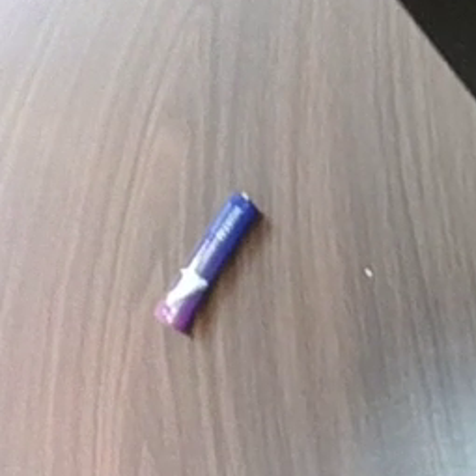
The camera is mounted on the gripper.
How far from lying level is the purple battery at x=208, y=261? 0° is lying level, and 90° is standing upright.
1 deg
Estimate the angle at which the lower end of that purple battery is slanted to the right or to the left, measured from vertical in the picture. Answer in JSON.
{"direction": "left", "degrees": 33}
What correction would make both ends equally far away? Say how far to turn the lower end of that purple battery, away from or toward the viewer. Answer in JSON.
{"turn": "away", "degrees": 2}
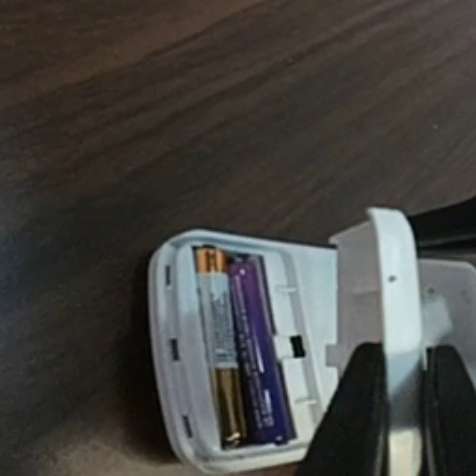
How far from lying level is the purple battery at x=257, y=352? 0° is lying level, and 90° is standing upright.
2 deg
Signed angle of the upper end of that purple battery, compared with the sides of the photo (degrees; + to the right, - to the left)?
-10
